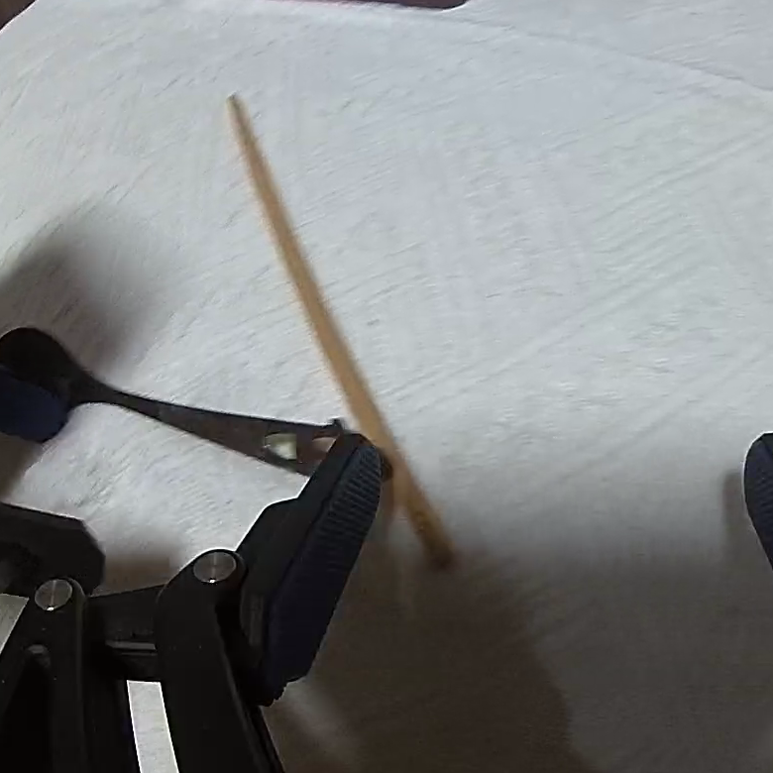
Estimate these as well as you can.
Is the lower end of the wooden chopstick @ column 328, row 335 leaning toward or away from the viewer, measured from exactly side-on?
Toward.
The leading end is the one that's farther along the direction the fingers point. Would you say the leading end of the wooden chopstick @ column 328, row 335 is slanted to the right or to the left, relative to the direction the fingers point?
Left.
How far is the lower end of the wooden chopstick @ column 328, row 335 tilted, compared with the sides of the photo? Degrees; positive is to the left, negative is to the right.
-25
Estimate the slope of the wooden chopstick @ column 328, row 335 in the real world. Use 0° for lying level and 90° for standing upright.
0 degrees.
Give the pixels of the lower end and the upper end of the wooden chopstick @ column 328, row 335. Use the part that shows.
column 452, row 562 and column 230, row 96
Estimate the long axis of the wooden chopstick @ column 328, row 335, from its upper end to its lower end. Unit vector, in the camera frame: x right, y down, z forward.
x=0.41, y=0.75, z=-0.51
